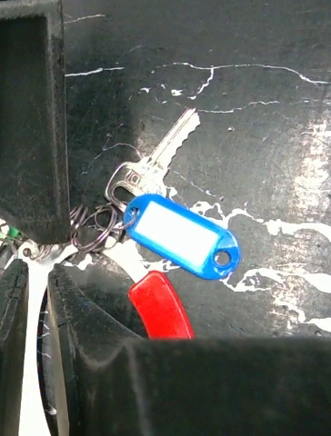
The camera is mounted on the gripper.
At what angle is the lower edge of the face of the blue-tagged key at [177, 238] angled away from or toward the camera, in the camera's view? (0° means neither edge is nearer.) toward by 5 degrees
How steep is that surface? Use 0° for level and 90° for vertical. 2 degrees
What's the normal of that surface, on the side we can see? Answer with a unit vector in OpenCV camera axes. (-0.01, -0.14, -0.99)
